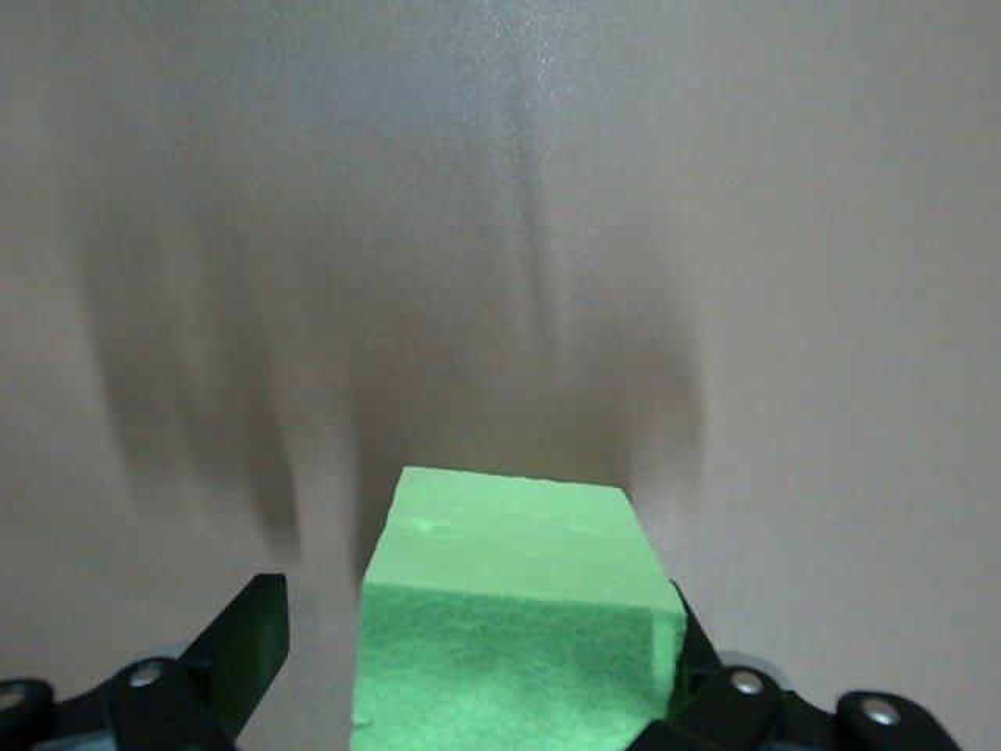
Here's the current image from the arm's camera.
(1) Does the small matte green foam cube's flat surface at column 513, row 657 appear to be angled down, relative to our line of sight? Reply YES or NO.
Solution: YES
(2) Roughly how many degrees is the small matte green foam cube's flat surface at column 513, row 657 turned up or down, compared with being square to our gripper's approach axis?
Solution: 1° down
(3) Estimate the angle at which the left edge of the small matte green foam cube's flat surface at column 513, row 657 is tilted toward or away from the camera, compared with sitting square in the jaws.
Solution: 3° toward
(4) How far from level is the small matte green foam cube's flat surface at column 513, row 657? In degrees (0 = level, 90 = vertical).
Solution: 5°
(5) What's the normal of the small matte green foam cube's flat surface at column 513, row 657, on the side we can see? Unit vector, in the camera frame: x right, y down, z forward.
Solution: [0.03, 0.09, -1.00]
